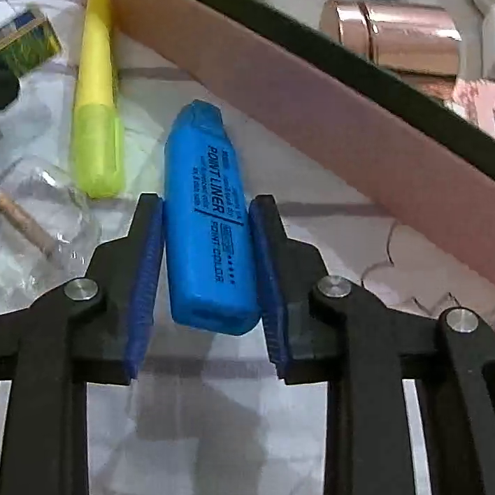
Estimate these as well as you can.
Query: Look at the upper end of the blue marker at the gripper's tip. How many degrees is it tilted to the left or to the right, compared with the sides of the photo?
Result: 5 deg to the left.
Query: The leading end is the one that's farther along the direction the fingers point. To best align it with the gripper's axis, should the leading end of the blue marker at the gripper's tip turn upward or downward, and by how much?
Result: Turn it 30 deg downward.
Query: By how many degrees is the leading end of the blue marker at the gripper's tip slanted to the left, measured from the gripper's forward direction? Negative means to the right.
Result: 5
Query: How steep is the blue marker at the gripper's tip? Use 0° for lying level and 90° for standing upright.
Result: 7 deg.
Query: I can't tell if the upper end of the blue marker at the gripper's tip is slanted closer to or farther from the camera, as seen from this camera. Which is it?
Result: Farther from the camera.
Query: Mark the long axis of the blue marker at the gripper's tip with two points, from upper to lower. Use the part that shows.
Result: [197, 101] and [217, 337]
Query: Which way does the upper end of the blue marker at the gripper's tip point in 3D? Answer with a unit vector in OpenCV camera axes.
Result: x=-0.13, y=-0.90, z=0.43
